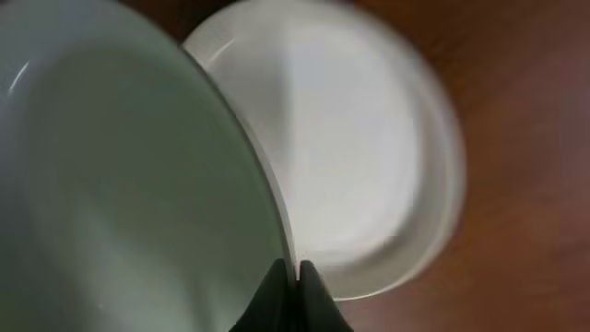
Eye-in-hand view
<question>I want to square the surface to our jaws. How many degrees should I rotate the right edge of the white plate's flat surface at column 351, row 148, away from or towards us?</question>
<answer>Turn it 24 degrees away from us</answer>
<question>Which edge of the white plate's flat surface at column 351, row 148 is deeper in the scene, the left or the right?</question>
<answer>The left edge</answer>
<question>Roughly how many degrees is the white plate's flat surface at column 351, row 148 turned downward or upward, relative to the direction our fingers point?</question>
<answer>0 degrees</answer>
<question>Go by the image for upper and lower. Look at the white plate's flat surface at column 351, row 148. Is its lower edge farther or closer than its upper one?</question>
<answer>Farther</answer>
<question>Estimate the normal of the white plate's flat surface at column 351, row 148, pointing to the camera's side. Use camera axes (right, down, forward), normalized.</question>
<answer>[-0.41, 0.38, -0.83]</answer>
